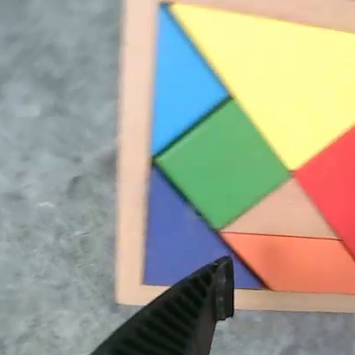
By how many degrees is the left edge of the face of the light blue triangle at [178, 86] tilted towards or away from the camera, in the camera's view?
away by 1°

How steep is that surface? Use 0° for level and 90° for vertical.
2°

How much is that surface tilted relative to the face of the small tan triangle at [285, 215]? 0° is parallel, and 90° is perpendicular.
3°

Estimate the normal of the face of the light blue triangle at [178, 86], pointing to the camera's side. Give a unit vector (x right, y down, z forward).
(-0.02, 0.27, -0.96)

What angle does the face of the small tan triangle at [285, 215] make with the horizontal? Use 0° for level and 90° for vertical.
2°

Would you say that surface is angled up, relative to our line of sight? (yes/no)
no

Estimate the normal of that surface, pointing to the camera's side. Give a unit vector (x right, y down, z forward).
(0.03, 0.27, -0.96)

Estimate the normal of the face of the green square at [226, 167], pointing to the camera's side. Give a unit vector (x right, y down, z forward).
(-0.01, 0.29, -0.96)

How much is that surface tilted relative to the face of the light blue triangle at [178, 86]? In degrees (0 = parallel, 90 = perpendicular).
2°

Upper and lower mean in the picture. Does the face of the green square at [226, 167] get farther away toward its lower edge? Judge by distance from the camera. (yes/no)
yes

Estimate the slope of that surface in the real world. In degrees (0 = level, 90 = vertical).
1°

